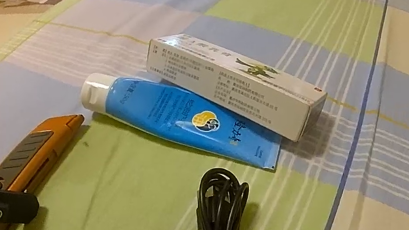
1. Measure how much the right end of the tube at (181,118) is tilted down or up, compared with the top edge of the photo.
Down by 19 degrees
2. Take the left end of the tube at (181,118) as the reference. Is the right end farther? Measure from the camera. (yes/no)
No
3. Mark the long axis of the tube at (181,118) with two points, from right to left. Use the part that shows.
(280,153) and (83,85)
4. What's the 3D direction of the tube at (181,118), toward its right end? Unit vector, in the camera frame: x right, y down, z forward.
(0.94, 0.33, -0.10)
